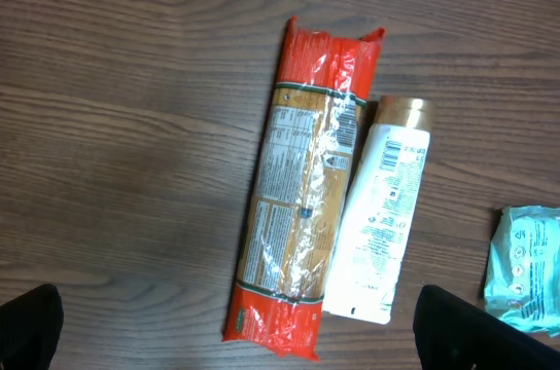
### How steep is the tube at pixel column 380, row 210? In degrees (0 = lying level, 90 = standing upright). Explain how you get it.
Ends: upper column 412, row 98; lower column 348, row 320
Axis, lower to upper (right, down, forward): x=0.20, y=-0.96, z=-0.20
Up: x=0.19, y=0.09, z=-0.98
Result: 9 degrees.

